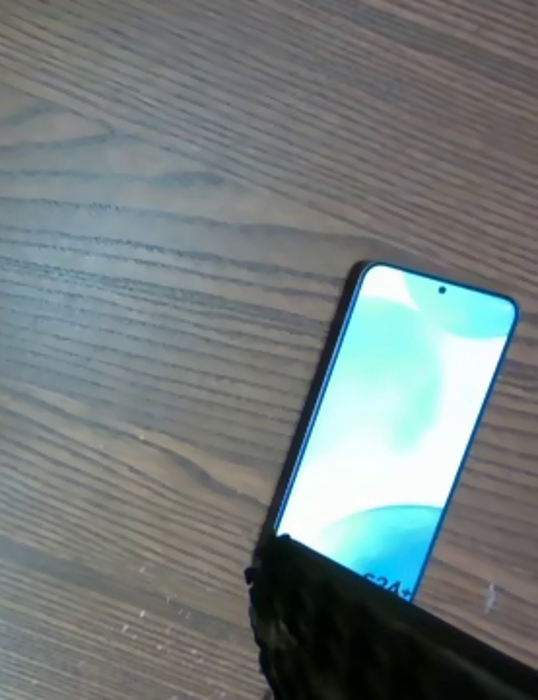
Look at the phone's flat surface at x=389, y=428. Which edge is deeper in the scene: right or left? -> right
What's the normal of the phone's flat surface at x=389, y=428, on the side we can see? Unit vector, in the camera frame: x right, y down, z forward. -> (0.47, 0.11, -0.88)
